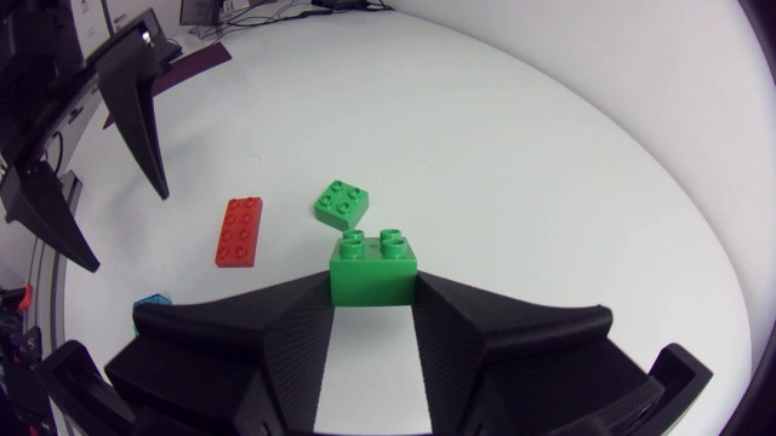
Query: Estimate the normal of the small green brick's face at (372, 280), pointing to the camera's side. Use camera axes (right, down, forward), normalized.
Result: x=0.07, y=0.22, z=-0.97
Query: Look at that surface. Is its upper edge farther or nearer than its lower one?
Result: Nearer
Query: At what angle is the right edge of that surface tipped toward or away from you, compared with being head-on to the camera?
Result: Away by 1°
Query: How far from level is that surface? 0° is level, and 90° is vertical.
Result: 49°
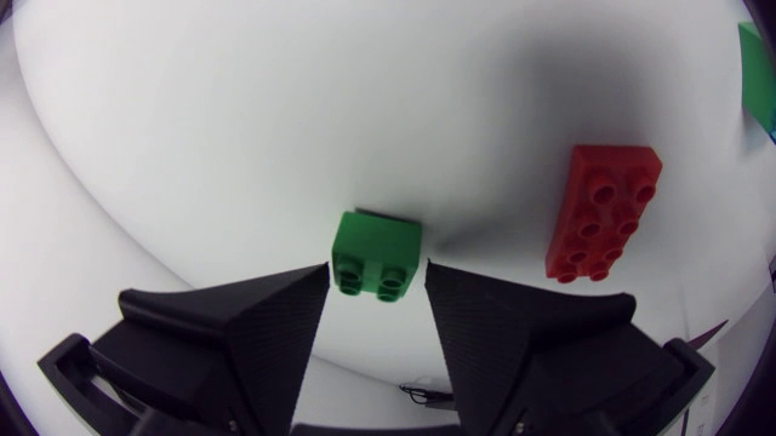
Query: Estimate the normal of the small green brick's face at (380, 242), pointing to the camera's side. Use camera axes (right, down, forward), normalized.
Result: x=0.12, y=-0.45, z=-0.88
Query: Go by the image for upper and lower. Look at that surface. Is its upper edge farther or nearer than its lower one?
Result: Farther
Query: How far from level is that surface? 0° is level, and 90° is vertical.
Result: 80°
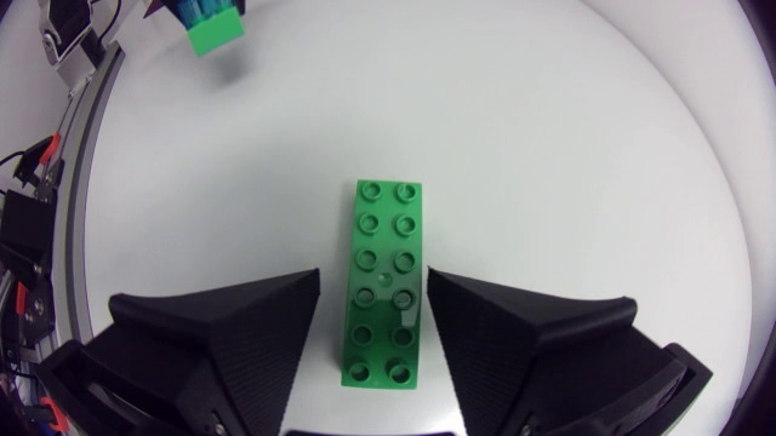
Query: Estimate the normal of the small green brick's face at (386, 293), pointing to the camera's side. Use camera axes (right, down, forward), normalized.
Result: x=0.02, y=-0.36, z=-0.93
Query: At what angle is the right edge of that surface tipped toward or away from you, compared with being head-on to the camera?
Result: Away by 1°
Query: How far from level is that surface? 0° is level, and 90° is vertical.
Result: 1°
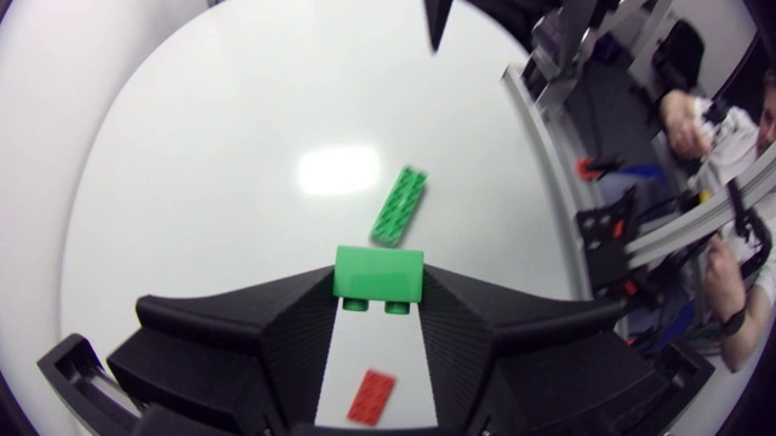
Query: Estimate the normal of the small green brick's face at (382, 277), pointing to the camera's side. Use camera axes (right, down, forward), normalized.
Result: x=-0.02, y=-0.22, z=-0.98
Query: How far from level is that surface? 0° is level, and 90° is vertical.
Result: 9°
